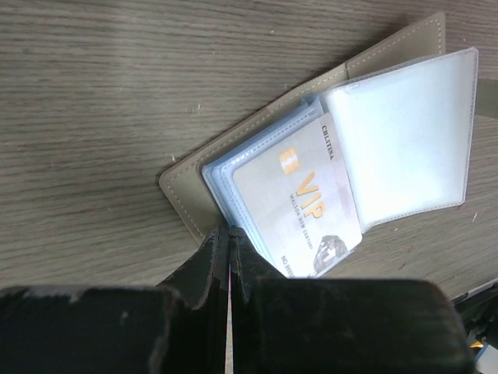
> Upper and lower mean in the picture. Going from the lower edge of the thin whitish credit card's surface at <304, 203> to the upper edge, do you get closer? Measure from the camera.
yes
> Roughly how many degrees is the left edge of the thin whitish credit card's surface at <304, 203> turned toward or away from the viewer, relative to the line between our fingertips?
toward by 24°
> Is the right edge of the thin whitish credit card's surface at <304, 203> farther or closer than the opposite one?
farther
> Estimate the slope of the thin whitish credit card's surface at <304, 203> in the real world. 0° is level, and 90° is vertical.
3°
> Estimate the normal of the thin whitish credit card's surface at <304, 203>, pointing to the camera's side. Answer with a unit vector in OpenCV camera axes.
x=0.46, y=0.34, z=-0.82
